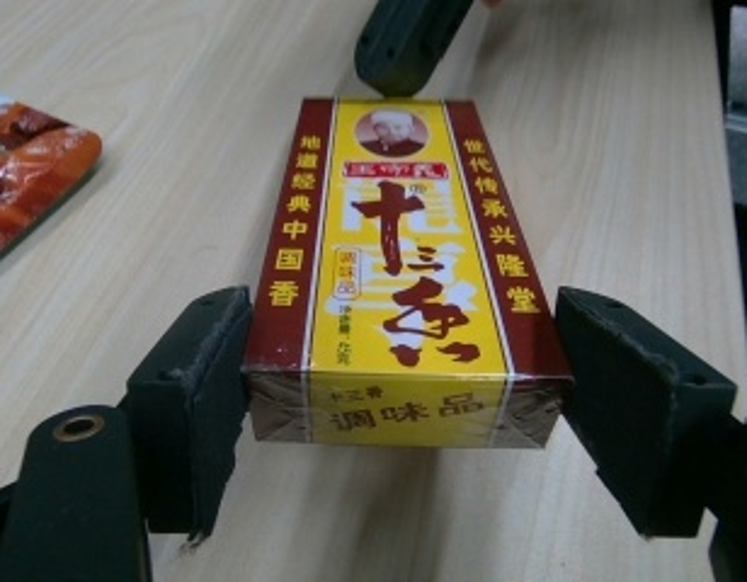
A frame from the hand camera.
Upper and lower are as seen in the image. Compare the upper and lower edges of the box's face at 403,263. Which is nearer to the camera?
Lower

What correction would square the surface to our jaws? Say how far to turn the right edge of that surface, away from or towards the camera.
0 deg

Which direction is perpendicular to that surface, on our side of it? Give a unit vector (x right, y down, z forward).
(0.02, -0.73, -0.69)

